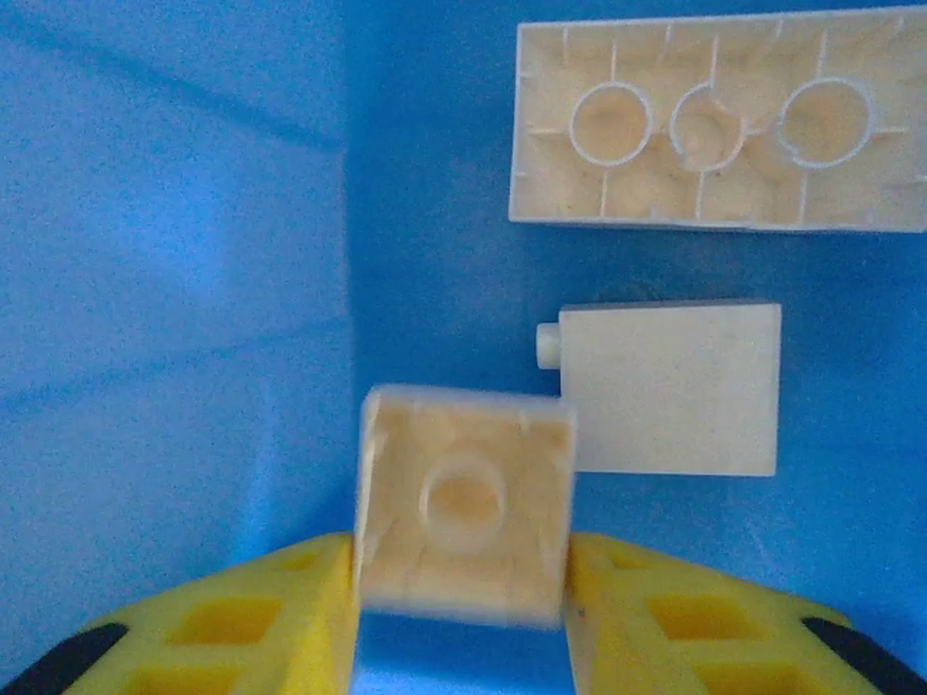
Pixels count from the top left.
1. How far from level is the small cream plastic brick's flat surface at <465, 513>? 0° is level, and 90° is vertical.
10°.
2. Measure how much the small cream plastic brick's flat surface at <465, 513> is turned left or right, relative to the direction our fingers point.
Left by 4°.
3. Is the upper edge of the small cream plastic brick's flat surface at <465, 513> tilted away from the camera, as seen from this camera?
No.
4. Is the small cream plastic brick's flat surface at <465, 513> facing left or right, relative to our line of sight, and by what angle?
Left by 3°.
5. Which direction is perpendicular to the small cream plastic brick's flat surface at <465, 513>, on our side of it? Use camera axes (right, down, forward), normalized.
(-0.05, 0.08, -1.00)
